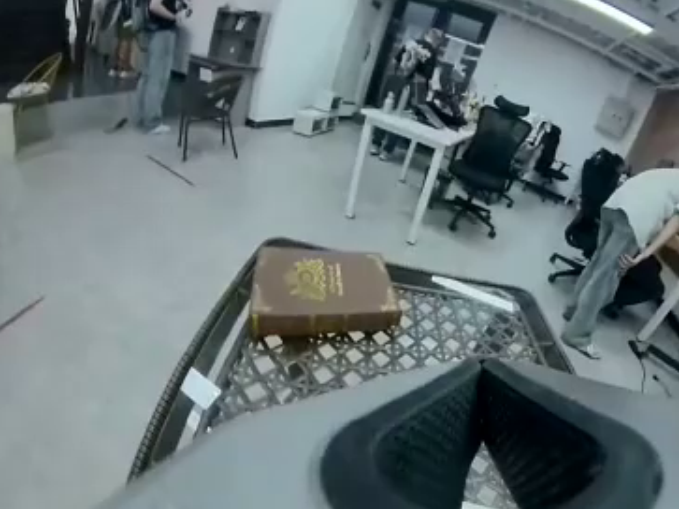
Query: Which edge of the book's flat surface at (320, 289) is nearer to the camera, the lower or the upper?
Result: the lower edge
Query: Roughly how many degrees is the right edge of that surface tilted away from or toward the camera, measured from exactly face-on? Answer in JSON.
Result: {"direction": "away", "degrees": 6}
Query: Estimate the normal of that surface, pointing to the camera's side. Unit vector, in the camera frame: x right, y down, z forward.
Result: (0.13, -0.79, -0.60)
